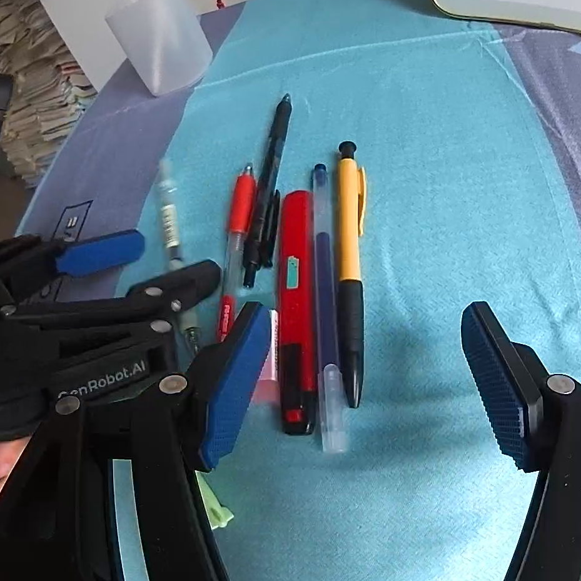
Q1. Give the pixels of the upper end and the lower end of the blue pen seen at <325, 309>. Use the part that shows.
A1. <321, 164> and <334, 453>

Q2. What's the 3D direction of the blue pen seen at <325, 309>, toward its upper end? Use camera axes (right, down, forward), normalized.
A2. x=0.02, y=-0.89, z=0.46

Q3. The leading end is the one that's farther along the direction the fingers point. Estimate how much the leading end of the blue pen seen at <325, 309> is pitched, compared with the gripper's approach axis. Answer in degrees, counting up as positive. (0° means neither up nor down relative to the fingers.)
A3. 36

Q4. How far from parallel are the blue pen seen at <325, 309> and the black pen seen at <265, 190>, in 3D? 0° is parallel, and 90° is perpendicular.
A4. 6 deg

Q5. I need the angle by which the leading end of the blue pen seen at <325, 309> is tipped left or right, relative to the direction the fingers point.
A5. Left by 7 deg

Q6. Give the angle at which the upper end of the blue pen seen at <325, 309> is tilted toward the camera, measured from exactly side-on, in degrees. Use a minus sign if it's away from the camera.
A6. -29

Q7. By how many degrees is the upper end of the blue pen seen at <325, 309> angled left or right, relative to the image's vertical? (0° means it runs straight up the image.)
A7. Left by 3 deg

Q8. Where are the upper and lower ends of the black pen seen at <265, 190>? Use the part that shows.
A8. <287, 93> and <248, 287>

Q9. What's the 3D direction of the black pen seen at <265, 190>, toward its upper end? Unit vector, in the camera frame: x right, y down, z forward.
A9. x=0.10, y=-0.91, z=0.40

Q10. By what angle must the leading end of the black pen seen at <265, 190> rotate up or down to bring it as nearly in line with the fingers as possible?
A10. Turn it down by 38 deg

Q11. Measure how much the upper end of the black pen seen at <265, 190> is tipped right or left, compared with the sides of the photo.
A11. Right by 11 deg

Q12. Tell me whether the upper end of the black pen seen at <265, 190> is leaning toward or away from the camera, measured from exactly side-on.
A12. Away

